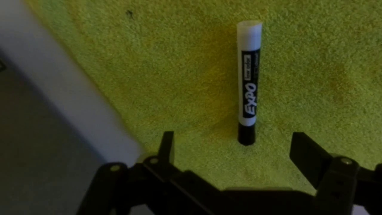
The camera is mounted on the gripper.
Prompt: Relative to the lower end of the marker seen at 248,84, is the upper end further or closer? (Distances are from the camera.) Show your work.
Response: Ends: upper 249,20; lower 246,145
Axis, lower to upper (right, down, forward): [-0.12, -0.82, -0.56]
Result: closer

